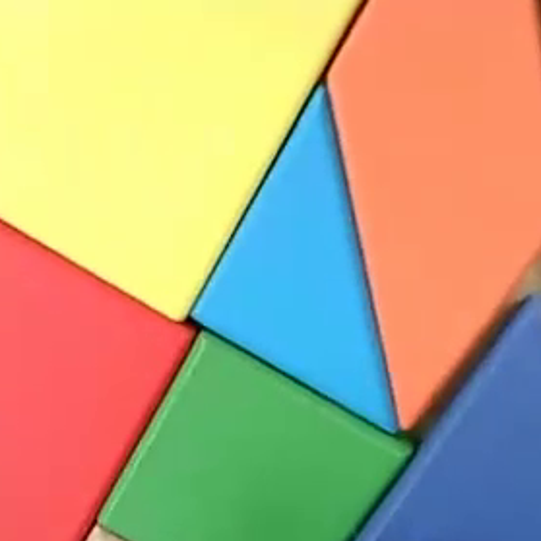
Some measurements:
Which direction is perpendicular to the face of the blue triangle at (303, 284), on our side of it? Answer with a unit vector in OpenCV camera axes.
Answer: (-0.08, 0.14, -0.99)
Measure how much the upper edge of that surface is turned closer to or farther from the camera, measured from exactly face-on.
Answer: Closer by 9 deg.
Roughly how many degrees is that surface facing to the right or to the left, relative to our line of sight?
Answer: Left by 2 deg.
